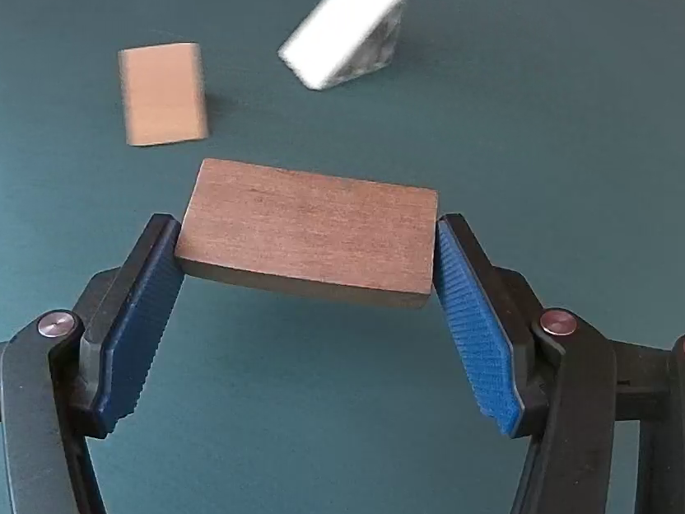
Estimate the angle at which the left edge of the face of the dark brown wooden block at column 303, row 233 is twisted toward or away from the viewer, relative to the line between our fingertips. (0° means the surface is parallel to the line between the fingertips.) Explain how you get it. Normal (right, down, forward): (0.06, -0.33, -0.94)
Line between the fingertips: (1.00, -0.01, 0.07)
Result: 0 degrees.
